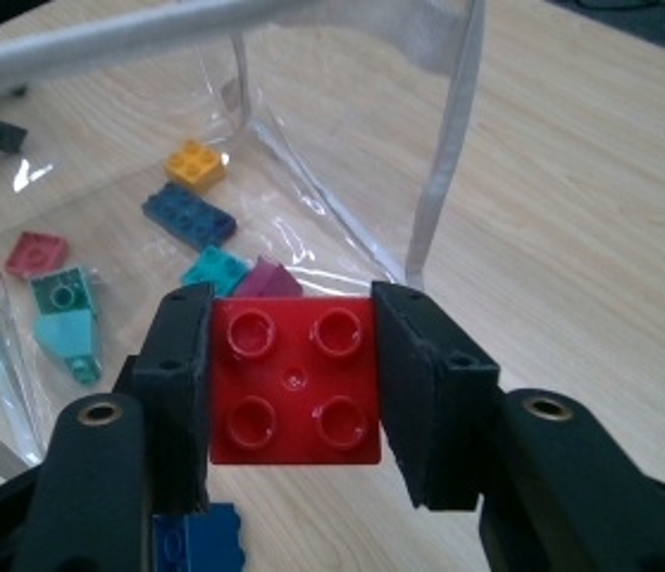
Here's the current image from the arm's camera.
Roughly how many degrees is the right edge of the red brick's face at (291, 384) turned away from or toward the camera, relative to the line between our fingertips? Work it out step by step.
Normal (right, down, forward): (0.14, -0.20, -0.97)
Line between the fingertips: (0.99, 0.01, 0.17)
Result: Toward by 2 degrees.
